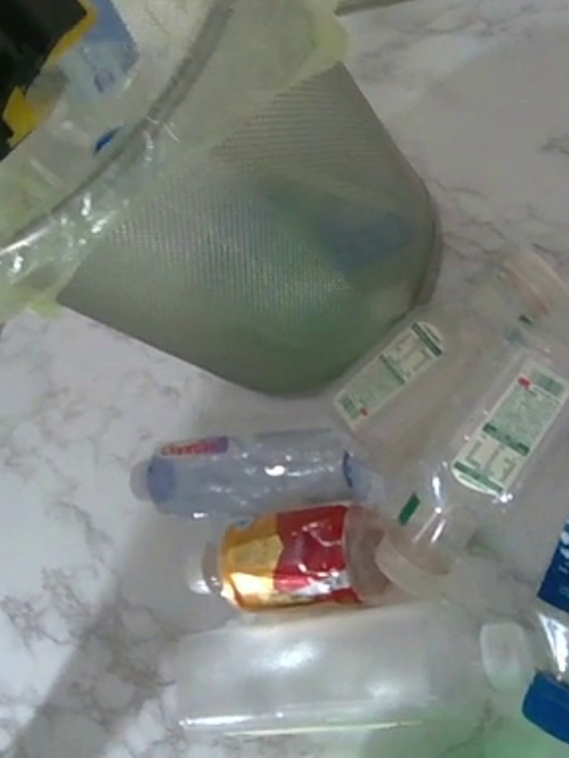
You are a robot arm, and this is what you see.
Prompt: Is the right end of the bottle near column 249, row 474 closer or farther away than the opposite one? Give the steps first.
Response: Ends: right column 366, row 459; left column 133, row 489
Axis, left to right (right, down, forward): x=0.86, y=-0.17, z=-0.48
Result: closer

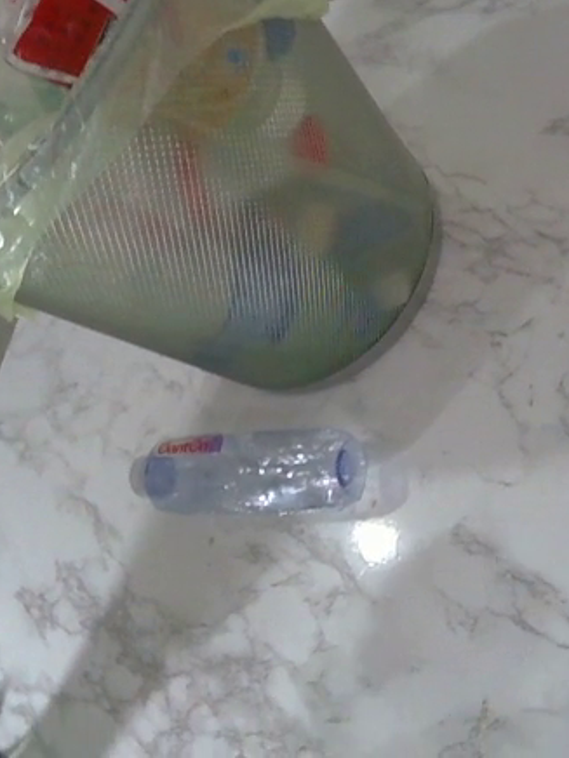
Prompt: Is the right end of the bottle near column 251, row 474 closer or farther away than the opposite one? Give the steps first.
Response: Ends: right column 368, row 471; left column 132, row 477
Axis, left to right (right, down, forward): x=0.85, y=-0.09, z=-0.52
Result: closer

